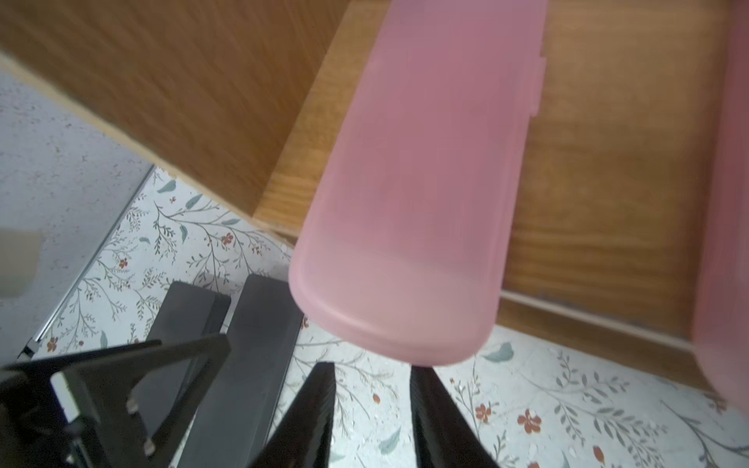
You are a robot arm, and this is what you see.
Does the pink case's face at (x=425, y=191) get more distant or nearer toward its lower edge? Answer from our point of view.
nearer
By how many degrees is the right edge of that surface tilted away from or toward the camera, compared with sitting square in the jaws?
toward by 5°
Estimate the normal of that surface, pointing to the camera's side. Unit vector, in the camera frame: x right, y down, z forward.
[-0.08, -0.33, -0.94]
